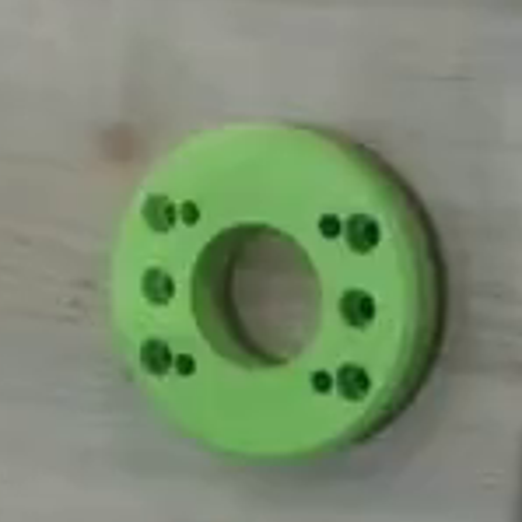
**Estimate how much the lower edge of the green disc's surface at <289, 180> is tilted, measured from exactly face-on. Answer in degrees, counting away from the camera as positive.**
-4

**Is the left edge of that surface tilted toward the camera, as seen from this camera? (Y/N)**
N

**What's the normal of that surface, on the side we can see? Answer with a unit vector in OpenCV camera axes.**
x=-0.46, y=0.00, z=-0.89

